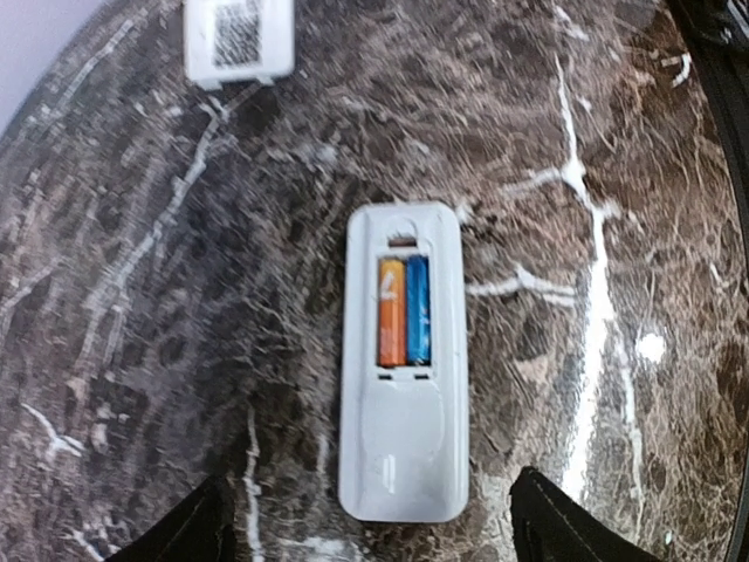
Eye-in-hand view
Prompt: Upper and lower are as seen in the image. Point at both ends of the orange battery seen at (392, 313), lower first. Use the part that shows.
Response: (393, 365) and (391, 260)

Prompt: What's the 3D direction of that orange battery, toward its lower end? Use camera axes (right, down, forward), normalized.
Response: x=0.01, y=0.94, z=-0.34

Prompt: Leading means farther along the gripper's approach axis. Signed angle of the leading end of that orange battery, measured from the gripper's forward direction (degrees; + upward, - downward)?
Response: 47

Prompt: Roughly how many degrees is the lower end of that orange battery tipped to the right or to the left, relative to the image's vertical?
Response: 1° to the right

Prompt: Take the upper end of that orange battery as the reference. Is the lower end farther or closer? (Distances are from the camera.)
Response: closer

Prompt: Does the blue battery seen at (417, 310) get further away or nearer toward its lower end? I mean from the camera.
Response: nearer

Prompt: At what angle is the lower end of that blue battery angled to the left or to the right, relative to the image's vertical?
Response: 2° to the right

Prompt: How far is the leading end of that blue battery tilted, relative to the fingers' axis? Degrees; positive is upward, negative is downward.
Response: 47

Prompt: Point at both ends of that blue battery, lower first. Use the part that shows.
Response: (419, 364) and (415, 256)

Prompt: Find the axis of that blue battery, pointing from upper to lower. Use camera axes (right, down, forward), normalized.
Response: x=0.01, y=0.94, z=-0.34

